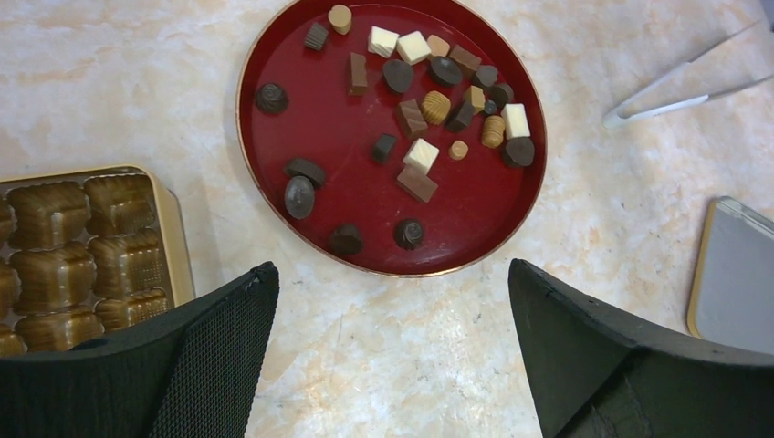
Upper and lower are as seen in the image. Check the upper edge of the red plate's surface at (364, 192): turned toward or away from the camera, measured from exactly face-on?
Away from the camera.
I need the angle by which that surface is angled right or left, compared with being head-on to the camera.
10° right.
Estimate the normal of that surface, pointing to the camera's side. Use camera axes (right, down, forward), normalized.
(0.22, -0.20, -0.96)
